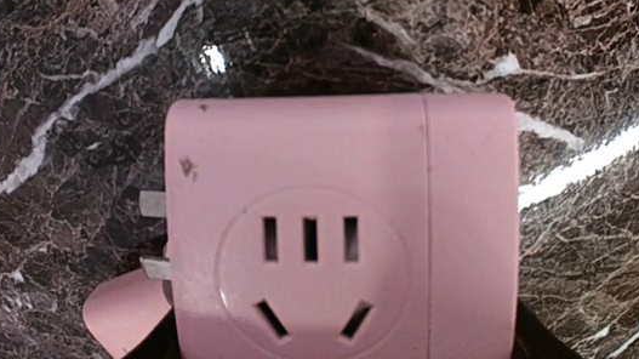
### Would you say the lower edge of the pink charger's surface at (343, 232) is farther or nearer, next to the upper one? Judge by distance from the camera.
Farther.

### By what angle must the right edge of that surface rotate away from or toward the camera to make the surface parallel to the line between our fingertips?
Turn it away from the camera by 1 degree.

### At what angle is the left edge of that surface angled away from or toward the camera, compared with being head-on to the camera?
Away from the camera by 1 degree.

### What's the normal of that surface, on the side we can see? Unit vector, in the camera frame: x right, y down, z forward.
(-0.08, 0.17, -0.98)

